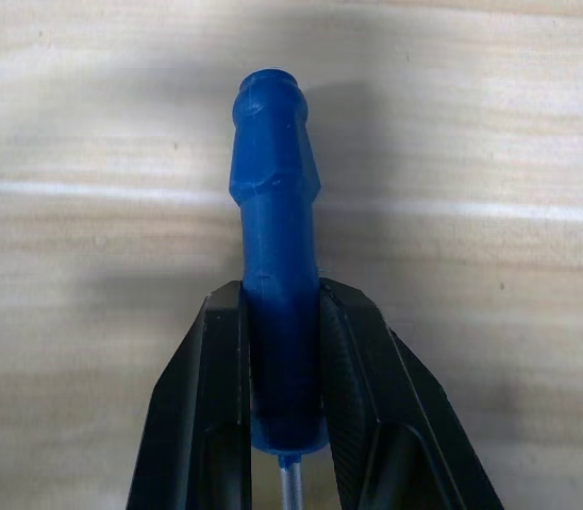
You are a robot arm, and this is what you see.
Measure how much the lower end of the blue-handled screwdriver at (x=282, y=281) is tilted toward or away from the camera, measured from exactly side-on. 7° toward the camera.
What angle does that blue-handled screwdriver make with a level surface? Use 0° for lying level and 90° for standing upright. 4°.
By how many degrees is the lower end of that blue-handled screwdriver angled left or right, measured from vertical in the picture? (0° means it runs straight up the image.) 4° right.
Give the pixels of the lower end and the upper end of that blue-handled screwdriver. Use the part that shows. (x=295, y=507) and (x=267, y=69)
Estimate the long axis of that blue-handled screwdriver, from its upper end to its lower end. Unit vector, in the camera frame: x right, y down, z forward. (0.07, 0.98, -0.16)
